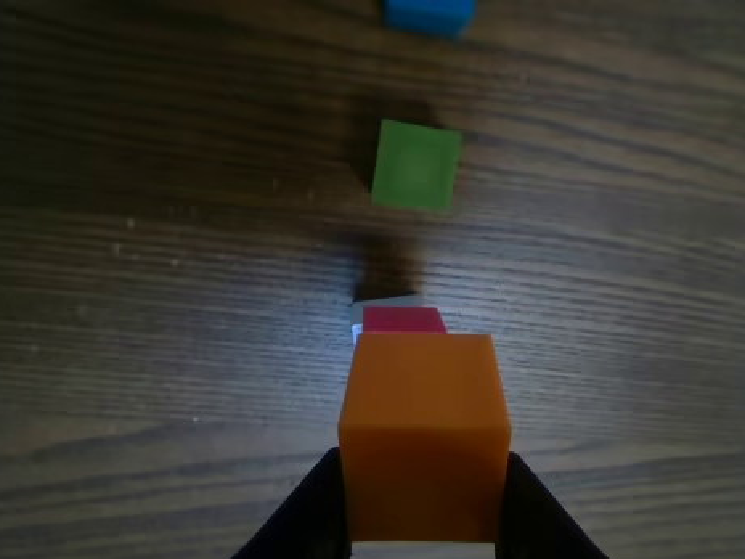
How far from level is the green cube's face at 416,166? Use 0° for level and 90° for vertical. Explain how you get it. Normal (right, down, forward): [0.05, 0.26, -0.96]
Up: [0.03, 0.24, -0.97]
Result: 1 degree
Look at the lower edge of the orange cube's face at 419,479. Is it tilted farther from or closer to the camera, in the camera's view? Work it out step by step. Normal (right, down, forward): [-0.08, 0.30, -0.95]
Result: farther from the camera
